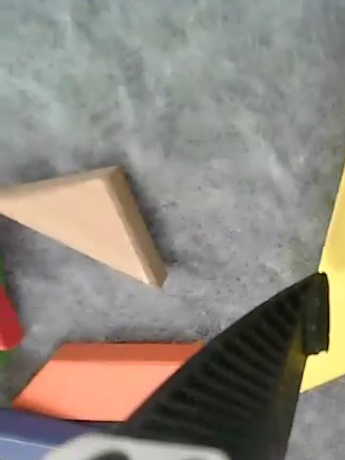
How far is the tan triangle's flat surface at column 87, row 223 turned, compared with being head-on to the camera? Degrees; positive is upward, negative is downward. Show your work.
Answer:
Normal (right, down, forward): [-0.31, 0.47, -0.82]
Result: -31
